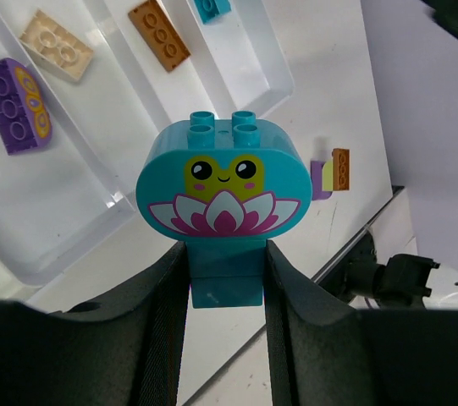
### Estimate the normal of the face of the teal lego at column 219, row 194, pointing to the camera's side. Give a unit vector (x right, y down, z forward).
(0.10, 0.54, -0.84)

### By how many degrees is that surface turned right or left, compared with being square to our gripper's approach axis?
8° right

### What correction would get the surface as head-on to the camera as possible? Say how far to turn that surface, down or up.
turn it 31° up

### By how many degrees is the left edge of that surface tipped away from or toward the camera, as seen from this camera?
5° toward

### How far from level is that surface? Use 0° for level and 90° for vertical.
44°

